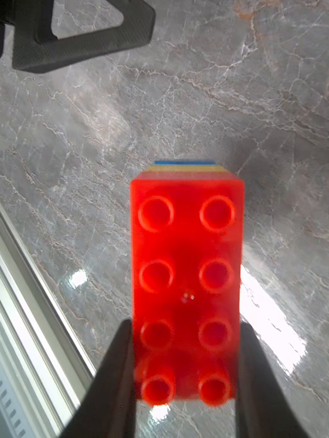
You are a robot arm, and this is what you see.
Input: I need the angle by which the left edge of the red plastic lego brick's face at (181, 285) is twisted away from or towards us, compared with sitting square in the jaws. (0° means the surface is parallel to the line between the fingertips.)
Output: 0°
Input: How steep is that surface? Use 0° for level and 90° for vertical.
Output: 27°
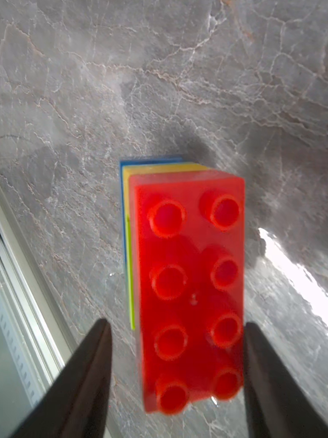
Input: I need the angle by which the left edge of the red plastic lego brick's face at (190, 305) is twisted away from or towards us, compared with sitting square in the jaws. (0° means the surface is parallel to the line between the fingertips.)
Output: 9° towards
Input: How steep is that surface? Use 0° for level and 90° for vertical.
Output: 49°
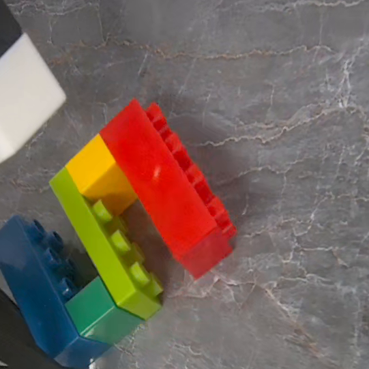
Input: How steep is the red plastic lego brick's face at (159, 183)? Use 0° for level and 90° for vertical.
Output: 9°
